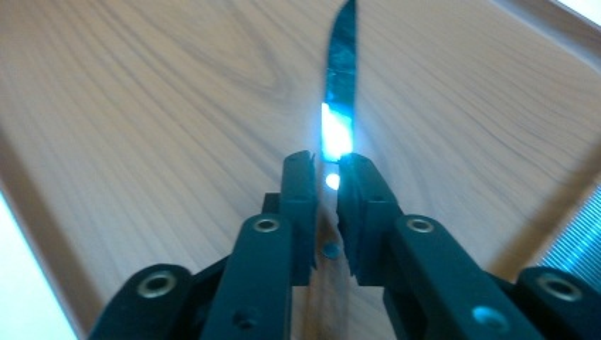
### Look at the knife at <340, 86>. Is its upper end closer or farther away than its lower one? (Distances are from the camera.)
farther away

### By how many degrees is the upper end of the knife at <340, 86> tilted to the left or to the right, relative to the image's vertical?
4° right

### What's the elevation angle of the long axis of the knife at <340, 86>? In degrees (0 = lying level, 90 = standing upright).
1°

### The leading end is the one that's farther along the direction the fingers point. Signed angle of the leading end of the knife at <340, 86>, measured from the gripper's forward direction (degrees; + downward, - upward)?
-49

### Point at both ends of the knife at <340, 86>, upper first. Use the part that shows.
<345, 0> and <335, 162>

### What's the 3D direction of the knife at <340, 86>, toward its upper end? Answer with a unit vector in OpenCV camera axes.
[0.10, -0.91, 0.40]

